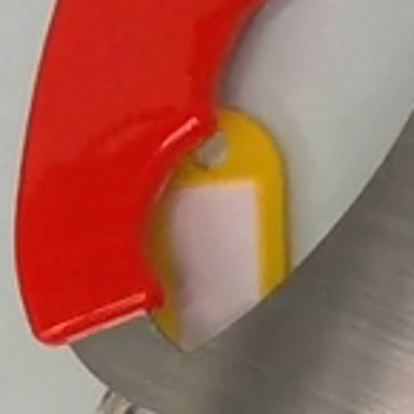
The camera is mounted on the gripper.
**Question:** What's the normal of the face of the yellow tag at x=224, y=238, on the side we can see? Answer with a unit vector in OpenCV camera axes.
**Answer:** x=-0.33, y=-0.10, z=-0.94

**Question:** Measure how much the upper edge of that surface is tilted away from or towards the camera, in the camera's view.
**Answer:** 5° away

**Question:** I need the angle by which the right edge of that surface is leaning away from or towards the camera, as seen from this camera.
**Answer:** 19° towards

